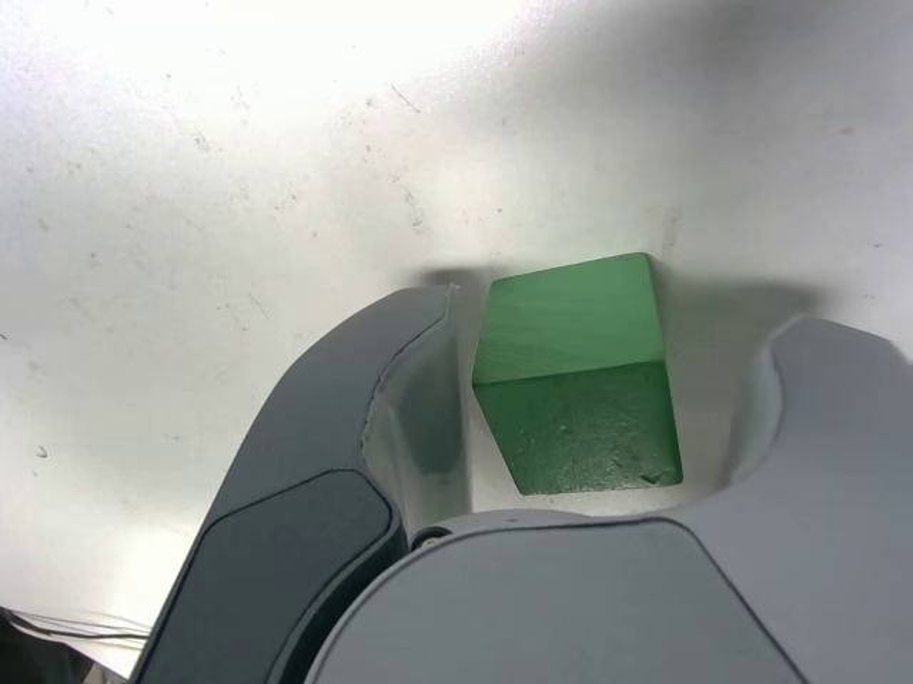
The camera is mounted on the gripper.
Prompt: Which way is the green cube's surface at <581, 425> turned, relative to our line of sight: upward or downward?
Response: Down.

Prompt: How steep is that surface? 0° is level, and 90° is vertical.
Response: 4 deg.

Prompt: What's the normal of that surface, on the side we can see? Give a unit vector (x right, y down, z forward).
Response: x=-0.17, y=0.59, z=-0.79

